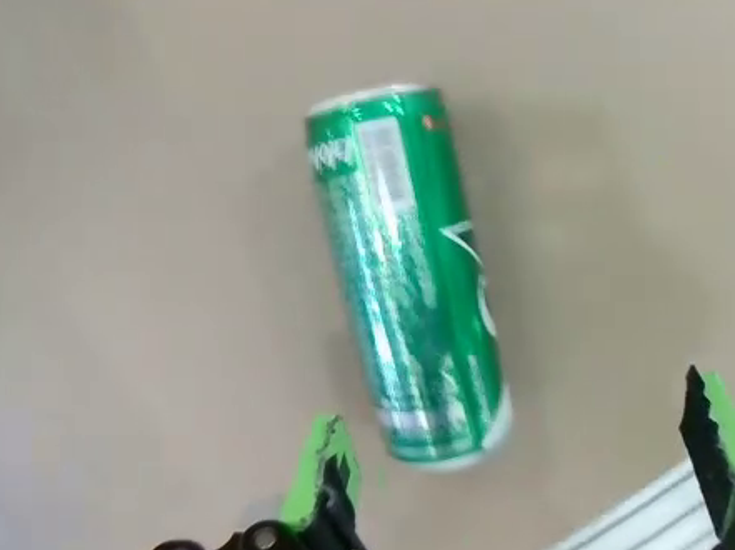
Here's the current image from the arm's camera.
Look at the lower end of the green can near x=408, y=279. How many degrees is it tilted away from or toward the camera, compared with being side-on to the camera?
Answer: Away by 10°.
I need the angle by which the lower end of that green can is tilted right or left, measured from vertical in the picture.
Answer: Right by 17°.
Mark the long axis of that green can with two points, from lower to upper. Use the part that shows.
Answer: x=466, y=464 and x=355, y=92
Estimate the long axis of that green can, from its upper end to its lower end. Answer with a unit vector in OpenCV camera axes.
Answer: (0.29, 0.95, 0.13)
